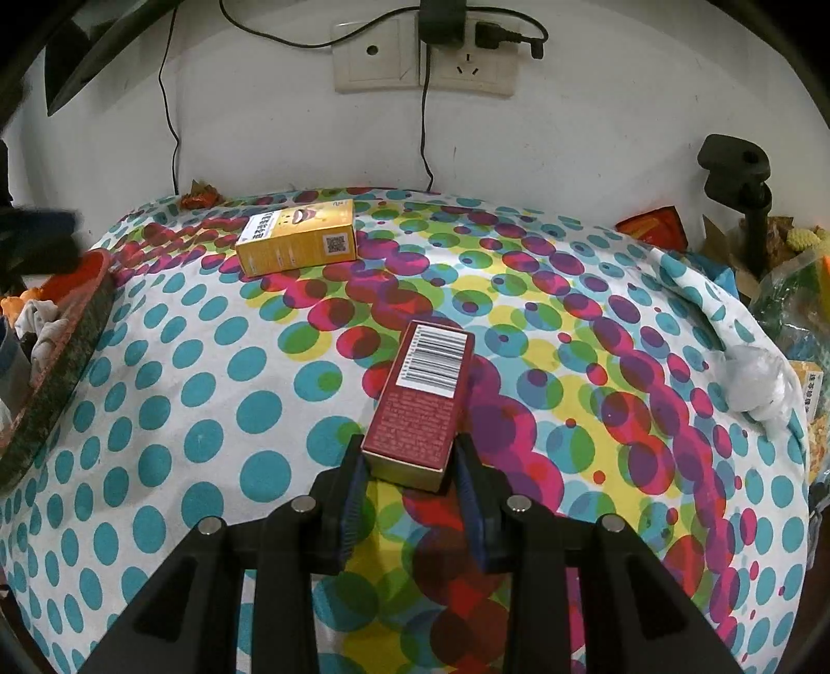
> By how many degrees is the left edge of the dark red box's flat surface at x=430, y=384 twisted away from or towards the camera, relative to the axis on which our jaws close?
Towards by 1°.
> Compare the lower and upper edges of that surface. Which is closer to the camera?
Lower.
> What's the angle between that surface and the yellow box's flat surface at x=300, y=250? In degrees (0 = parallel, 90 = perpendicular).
84°.
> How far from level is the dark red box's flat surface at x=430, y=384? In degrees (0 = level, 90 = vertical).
4°.
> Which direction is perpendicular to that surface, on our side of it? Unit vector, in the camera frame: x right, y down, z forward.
x=0.03, y=-0.64, z=-0.77
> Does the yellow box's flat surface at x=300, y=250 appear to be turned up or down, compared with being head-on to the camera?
Down.
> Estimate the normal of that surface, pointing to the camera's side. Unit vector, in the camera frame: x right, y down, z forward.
x=0.17, y=0.70, z=-0.70
